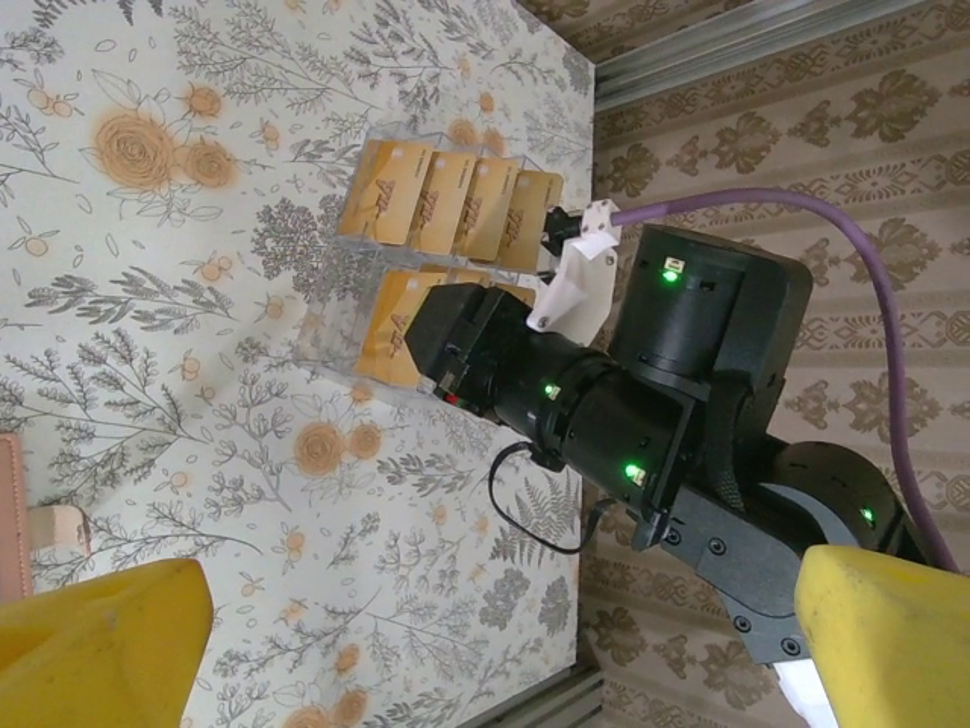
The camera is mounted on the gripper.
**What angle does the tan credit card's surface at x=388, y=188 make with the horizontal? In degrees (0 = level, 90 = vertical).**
59 degrees

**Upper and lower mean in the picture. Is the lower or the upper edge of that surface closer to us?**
lower

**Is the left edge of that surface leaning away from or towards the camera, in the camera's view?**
away

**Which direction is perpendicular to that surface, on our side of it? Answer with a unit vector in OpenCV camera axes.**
x=-0.17, y=-0.31, z=-0.93

